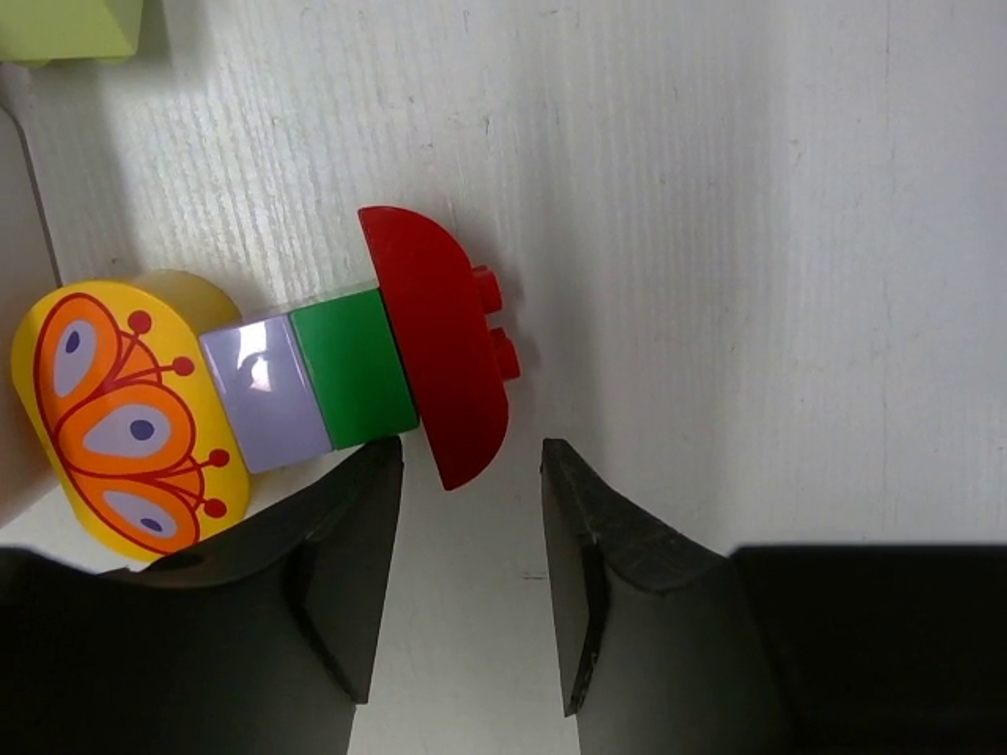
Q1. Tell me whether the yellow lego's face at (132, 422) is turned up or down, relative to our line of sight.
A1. down

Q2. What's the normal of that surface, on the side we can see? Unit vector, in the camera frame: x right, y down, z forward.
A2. (0.11, 0.23, -0.97)

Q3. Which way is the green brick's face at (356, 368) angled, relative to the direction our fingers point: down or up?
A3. up

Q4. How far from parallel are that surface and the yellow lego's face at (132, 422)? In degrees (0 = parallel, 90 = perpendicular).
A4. 1 deg

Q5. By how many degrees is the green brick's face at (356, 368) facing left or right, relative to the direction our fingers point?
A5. right by 9 deg

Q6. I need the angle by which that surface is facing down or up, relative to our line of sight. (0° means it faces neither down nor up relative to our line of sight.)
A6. down by 13 deg

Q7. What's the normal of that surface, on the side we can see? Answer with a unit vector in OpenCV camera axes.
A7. (0.13, 0.23, -0.96)

